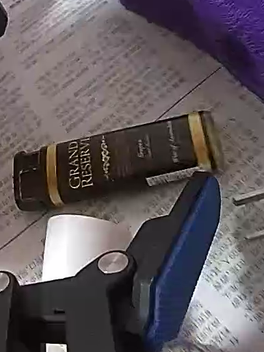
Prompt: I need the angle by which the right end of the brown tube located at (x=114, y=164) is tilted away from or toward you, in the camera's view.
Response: 15 deg toward me

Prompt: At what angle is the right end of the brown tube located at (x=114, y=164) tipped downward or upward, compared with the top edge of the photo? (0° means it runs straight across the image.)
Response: 15 deg upward

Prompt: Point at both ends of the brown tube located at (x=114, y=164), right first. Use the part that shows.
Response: (x=217, y=136) and (x=12, y=190)

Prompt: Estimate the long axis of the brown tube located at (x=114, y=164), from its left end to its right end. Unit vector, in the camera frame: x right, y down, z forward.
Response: x=0.94, y=-0.26, z=-0.21

